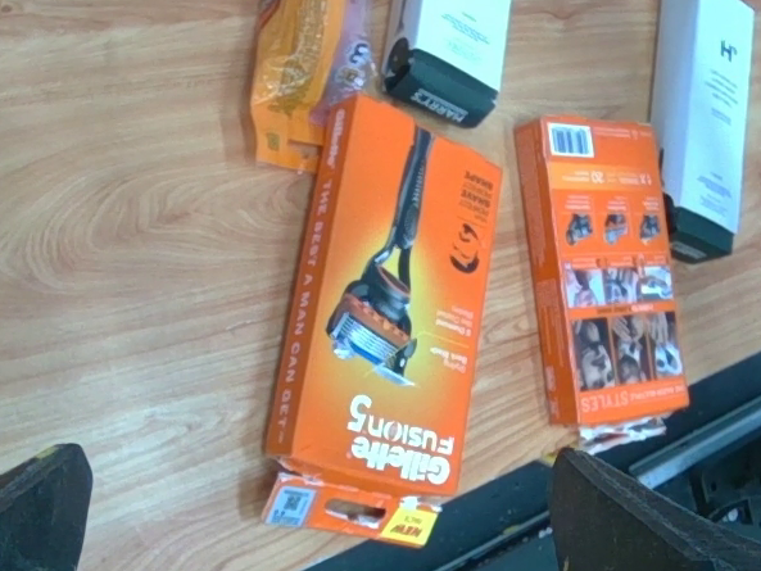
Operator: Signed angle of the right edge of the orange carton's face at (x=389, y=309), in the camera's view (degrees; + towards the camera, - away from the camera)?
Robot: -39
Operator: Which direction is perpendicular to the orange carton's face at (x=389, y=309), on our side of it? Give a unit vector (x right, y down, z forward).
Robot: (0.62, -0.12, -0.78)
